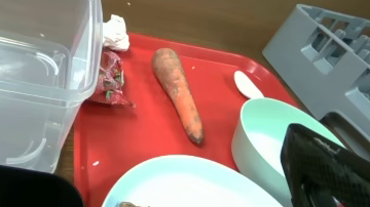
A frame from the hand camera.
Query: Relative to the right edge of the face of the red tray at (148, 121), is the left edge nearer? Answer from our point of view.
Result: Yes
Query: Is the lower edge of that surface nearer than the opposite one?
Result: Yes
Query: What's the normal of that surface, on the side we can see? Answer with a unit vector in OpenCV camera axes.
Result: [0.40, -0.70, -0.59]
